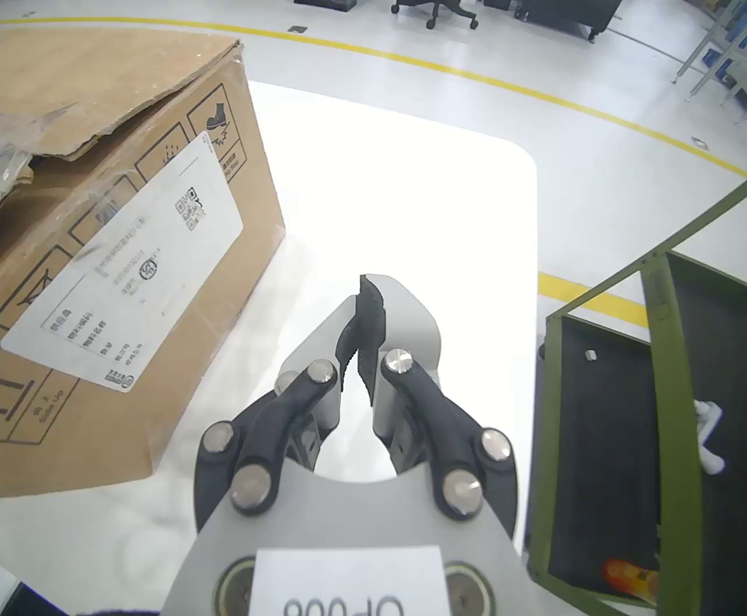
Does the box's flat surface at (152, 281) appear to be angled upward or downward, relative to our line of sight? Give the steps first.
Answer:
Normal (right, down, forward): [0.95, 0.31, -0.07]
Result: Downward.
